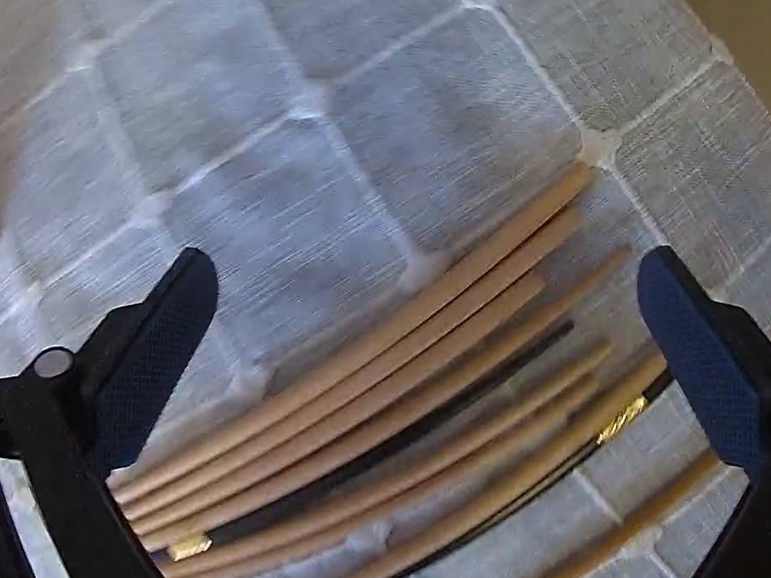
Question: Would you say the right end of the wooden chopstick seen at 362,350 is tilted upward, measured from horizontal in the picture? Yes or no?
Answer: yes

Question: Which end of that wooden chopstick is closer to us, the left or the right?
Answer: the right end

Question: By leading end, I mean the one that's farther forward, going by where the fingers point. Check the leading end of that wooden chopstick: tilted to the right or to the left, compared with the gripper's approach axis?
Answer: to the right

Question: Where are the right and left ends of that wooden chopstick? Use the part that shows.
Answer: 591,168 and 117,499

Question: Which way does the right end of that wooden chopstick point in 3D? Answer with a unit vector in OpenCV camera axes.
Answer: [0.79, -0.60, -0.11]

